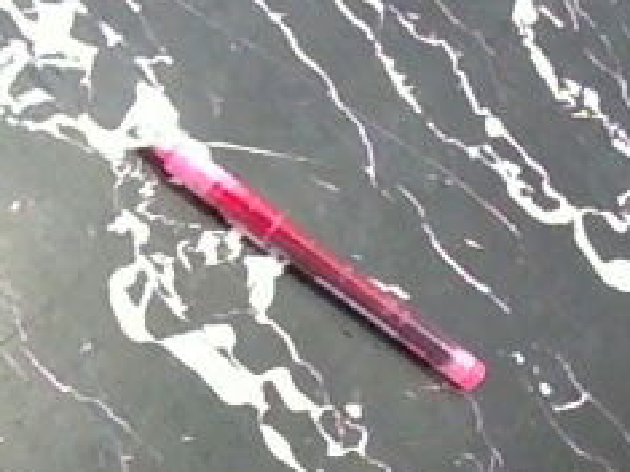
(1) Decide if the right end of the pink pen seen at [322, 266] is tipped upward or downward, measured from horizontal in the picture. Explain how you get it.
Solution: Ends: right [479, 382]; left [153, 142]
Result: Down
